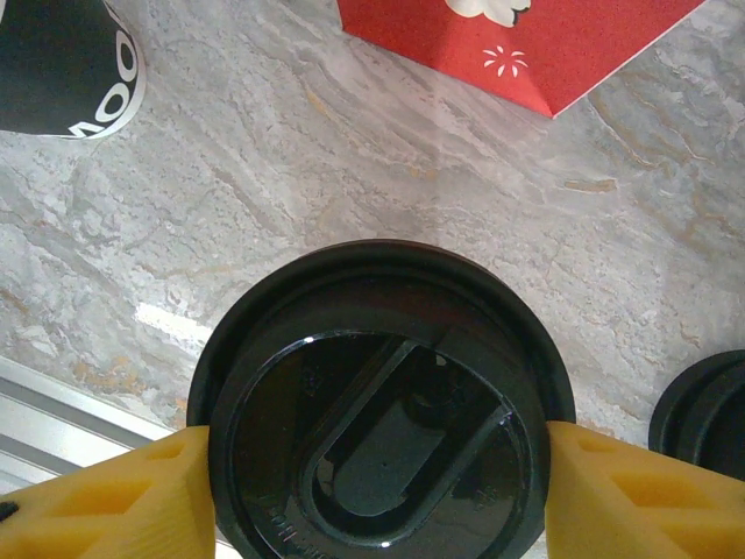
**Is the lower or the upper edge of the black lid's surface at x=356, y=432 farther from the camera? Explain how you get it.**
Normal (right, down, forward): x=-0.09, y=0.13, z=-0.99
Result: Lower.

